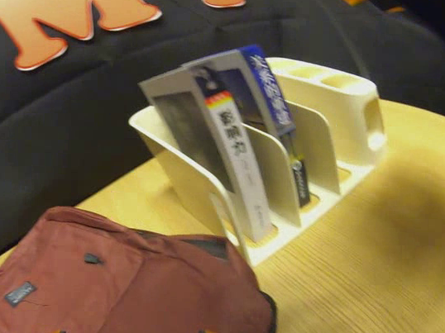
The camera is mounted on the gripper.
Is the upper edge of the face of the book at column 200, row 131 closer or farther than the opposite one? Closer.
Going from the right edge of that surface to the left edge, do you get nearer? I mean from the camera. No.
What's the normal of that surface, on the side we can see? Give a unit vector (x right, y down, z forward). (-0.81, 0.45, -0.38)
